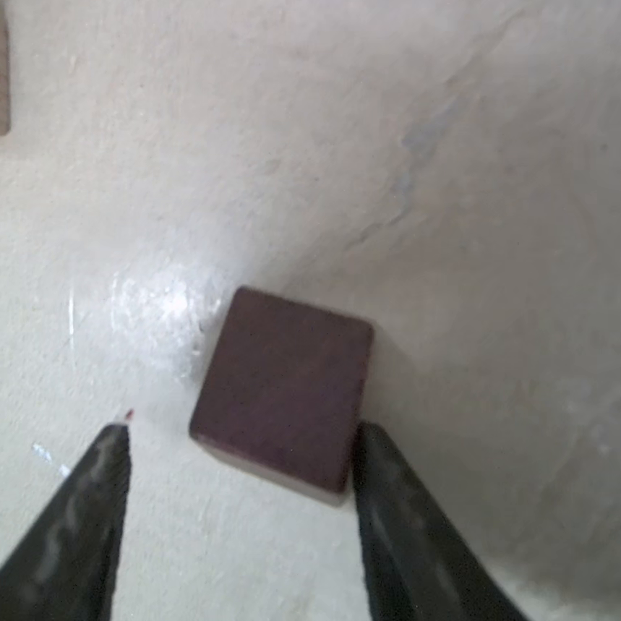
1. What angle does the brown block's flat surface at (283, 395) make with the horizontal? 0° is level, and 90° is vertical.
35 degrees
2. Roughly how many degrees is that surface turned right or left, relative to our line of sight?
6 degrees left
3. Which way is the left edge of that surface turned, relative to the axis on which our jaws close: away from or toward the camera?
away
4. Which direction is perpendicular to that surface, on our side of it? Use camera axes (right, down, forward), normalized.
x=-0.05, y=-0.20, z=-0.98
